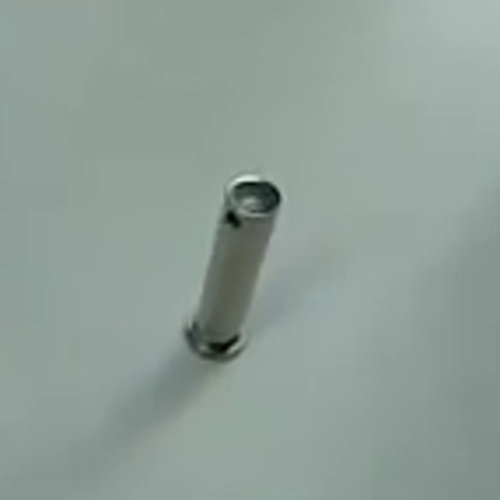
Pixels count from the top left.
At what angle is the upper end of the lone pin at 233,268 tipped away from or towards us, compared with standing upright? 0 degrees.
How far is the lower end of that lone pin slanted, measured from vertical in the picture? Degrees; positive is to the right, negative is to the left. -16
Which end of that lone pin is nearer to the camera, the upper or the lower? Upper.
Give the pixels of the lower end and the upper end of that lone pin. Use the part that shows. 207,358 and 260,177
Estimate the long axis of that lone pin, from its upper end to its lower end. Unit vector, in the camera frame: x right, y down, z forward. x=-0.20, y=0.65, z=0.73
